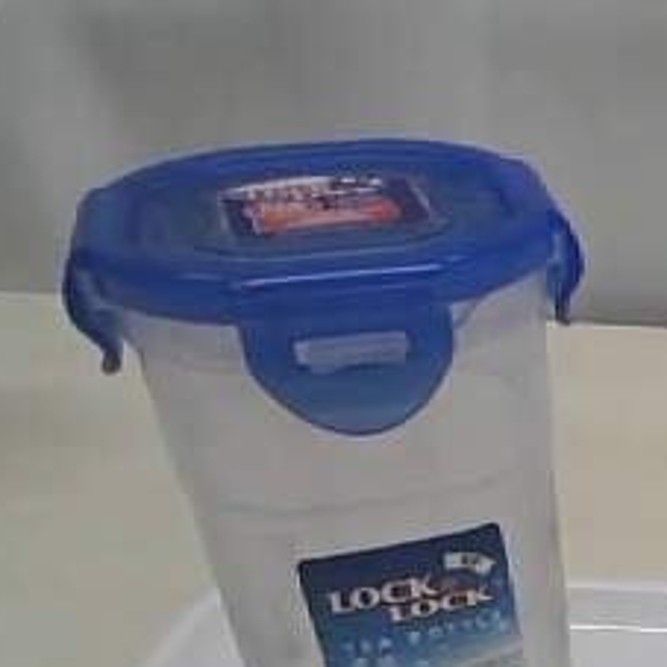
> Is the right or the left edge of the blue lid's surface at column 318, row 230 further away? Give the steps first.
Normal (right, down, forward): (-0.14, -0.92, -0.37)
Result: Left.
